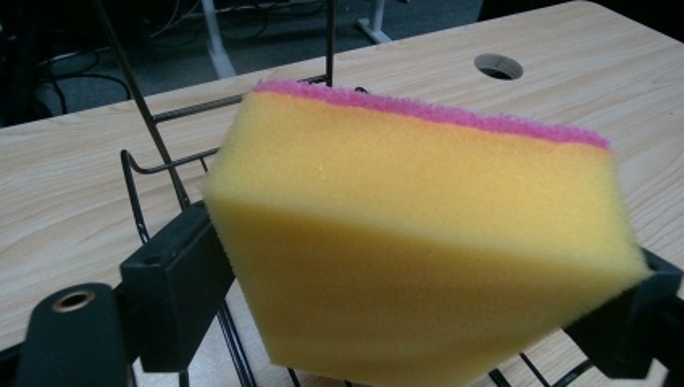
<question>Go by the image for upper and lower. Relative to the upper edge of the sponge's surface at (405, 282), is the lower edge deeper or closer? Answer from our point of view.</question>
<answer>Deeper</answer>
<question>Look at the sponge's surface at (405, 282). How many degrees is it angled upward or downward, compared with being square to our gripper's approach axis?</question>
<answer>Down by 33 degrees</answer>
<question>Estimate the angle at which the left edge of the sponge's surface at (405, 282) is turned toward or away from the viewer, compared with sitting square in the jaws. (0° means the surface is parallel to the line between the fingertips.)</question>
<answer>Away by 9 degrees</answer>
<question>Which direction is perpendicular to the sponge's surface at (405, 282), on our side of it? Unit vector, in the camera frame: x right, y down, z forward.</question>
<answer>x=-0.16, y=0.76, z=-0.63</answer>
